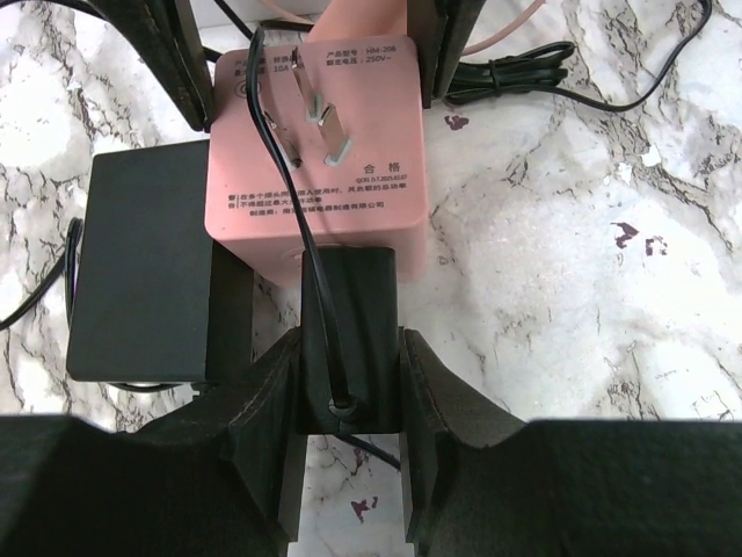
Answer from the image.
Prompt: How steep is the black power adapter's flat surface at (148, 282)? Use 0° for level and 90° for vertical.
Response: 2°

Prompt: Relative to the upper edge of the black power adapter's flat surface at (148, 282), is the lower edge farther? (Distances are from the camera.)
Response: No

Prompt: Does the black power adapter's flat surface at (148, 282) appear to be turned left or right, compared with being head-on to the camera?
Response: Left

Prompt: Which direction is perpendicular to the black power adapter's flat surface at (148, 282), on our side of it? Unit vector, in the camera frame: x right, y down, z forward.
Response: x=-0.14, y=-0.22, z=-0.96

